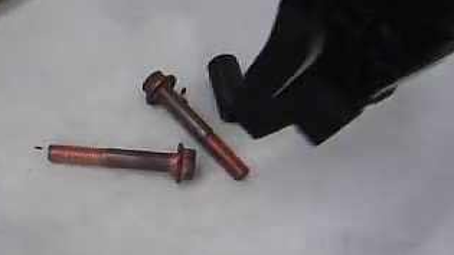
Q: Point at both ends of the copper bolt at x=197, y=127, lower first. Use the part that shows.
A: x=245, y=176 and x=148, y=77
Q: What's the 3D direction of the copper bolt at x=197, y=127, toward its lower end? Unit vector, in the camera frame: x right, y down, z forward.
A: [0.68, 0.68, -0.29]
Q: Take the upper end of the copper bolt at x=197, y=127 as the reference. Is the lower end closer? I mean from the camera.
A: Yep.
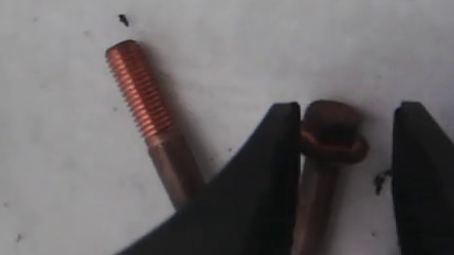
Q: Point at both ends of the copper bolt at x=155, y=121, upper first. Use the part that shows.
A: x=119, y=43 and x=191, y=201
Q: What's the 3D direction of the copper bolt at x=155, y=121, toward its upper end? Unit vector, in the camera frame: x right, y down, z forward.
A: [-0.45, -0.89, -0.04]
